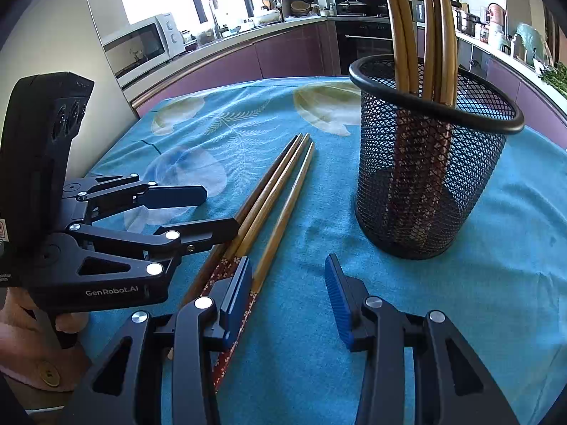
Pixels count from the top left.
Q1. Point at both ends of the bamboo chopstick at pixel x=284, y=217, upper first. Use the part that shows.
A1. x=315, y=142 and x=253, y=292

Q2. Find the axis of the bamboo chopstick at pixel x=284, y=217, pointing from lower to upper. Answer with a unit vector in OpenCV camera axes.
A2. [0.33, -0.78, 0.54]

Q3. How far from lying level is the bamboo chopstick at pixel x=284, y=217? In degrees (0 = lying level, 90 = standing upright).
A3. 0 degrees

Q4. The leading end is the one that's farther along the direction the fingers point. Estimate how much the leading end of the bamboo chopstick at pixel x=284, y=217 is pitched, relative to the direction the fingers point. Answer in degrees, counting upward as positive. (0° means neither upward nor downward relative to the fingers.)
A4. 39

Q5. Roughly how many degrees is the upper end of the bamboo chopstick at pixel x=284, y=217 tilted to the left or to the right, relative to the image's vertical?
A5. 22 degrees to the right

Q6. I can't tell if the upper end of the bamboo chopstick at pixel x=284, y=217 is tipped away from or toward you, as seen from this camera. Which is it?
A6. Away from me

